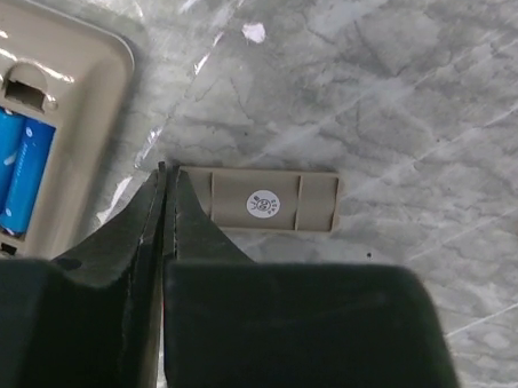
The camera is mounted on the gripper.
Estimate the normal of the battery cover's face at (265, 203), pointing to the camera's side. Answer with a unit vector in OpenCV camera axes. x=0.07, y=0.45, z=-0.89
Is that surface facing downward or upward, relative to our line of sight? downward
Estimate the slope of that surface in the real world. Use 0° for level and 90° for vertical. 5°
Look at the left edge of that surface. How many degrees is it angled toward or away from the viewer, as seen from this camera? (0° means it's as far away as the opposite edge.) 5° toward the viewer
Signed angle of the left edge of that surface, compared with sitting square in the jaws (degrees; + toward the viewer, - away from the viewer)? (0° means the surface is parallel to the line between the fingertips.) -4
